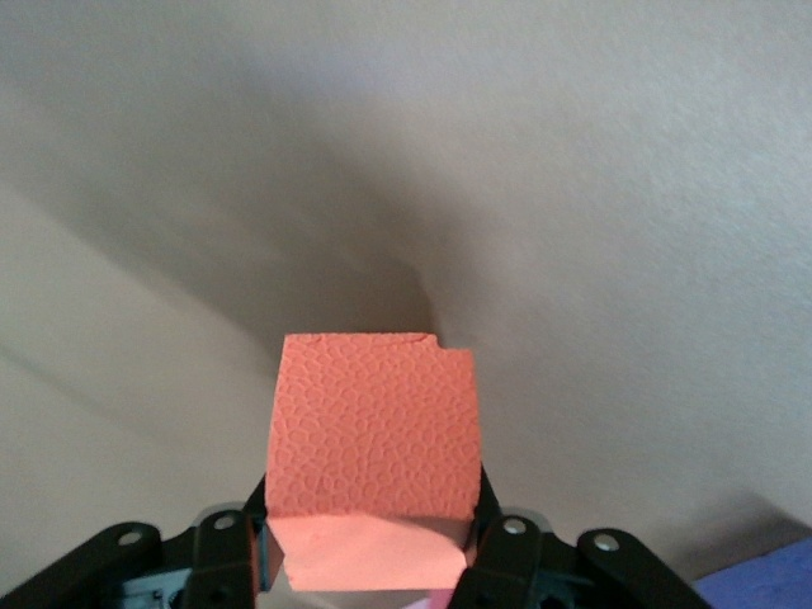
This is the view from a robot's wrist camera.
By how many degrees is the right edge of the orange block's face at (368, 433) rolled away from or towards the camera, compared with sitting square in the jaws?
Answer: away from the camera by 3 degrees
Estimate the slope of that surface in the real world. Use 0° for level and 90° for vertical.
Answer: 70 degrees
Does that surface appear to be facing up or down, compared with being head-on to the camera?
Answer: up
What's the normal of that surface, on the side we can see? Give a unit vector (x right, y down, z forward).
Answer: x=0.03, y=-0.62, z=-0.78
